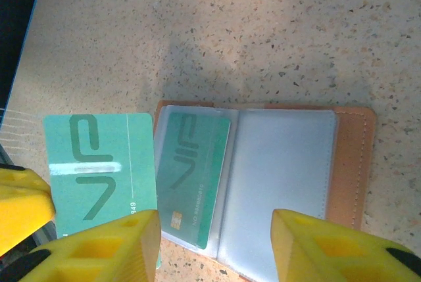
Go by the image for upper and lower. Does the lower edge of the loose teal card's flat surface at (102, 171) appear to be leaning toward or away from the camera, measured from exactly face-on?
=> Away
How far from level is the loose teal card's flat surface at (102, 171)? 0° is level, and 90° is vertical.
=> 50°
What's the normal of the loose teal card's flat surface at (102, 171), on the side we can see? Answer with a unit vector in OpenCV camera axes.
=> x=0.17, y=0.09, z=-0.98
